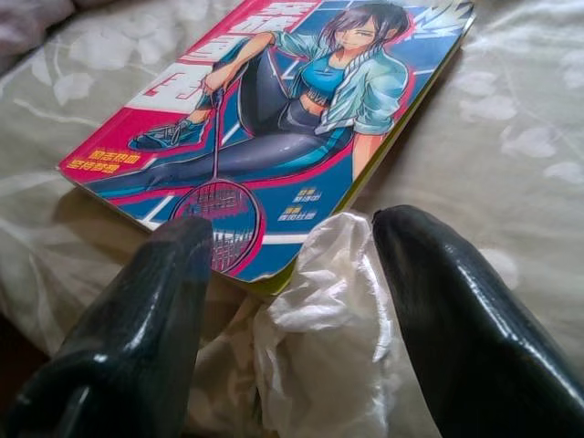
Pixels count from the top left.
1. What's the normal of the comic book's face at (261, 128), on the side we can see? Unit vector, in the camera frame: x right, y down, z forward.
[-0.15, -0.54, -0.83]
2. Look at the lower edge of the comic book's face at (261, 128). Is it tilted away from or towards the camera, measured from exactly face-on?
towards
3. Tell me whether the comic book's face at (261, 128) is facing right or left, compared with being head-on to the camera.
left
